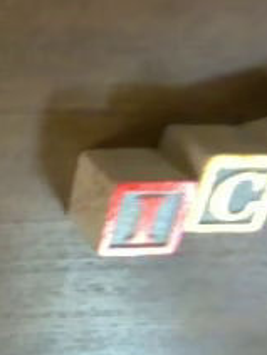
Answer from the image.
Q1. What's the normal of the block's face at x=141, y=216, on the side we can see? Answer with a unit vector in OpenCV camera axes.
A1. x=0.42, y=0.43, z=-0.80

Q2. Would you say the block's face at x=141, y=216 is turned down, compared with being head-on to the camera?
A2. yep

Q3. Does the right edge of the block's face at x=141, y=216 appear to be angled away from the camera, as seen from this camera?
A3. yep

